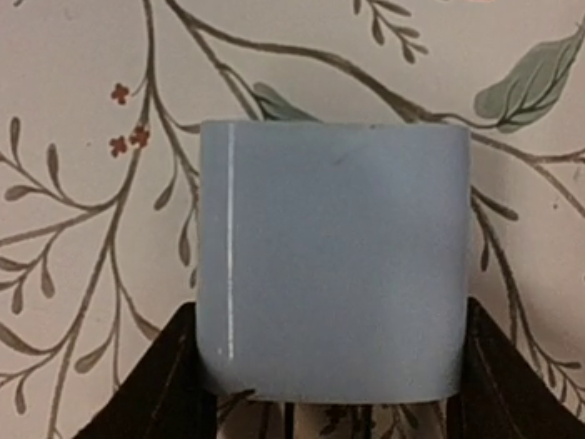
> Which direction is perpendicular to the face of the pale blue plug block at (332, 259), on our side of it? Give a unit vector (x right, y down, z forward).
(-0.09, 0.08, -0.99)
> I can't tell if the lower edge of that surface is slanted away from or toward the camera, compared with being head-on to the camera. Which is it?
away
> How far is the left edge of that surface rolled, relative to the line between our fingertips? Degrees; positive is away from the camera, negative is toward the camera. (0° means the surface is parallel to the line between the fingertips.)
1
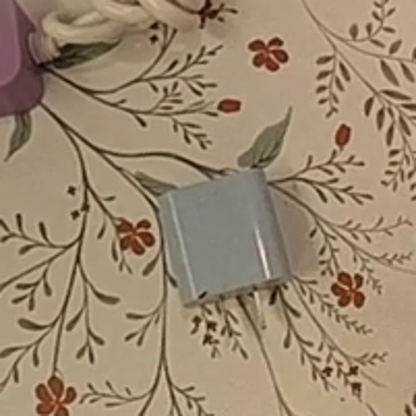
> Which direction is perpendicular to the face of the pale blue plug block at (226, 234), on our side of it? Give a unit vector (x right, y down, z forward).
(-0.06, -0.24, -0.97)
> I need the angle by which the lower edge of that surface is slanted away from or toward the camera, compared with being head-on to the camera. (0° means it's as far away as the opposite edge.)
11° toward
